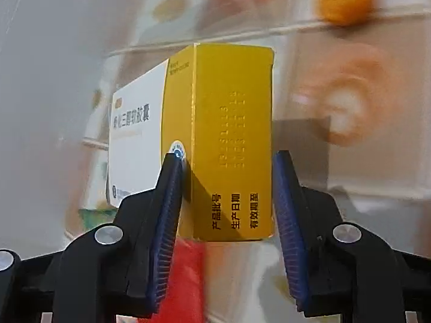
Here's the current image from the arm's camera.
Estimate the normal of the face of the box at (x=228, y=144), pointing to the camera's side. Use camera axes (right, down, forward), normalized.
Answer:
(0.15, 0.03, -0.99)
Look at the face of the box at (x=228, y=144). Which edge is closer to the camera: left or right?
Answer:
The left edge
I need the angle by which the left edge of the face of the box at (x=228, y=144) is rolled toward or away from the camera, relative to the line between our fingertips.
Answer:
Toward the camera by 11°
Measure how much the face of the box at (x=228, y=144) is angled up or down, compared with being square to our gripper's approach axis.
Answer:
Up by 26°
